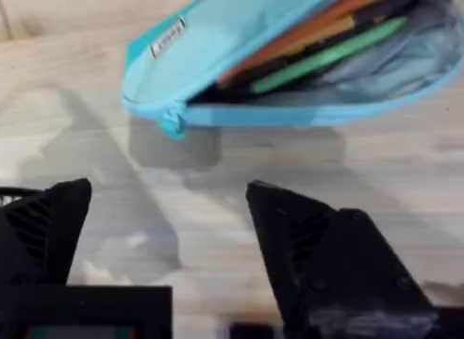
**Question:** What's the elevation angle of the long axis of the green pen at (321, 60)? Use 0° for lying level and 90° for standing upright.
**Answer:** 4°

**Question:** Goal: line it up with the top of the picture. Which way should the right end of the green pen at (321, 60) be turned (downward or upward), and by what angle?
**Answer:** Turn it down by 24°

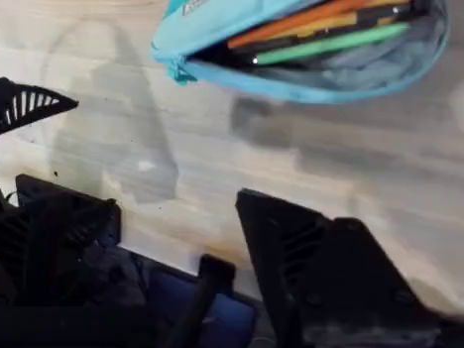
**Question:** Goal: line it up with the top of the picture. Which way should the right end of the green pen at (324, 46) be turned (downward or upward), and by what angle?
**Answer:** Turn it down by 12°

